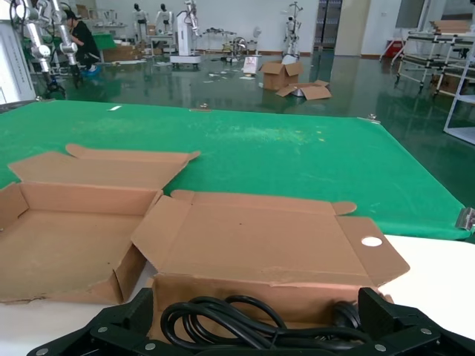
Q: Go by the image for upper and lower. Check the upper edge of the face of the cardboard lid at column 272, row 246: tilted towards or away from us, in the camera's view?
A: Away
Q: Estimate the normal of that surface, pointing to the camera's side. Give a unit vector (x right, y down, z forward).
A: [0.03, -0.93, -0.37]
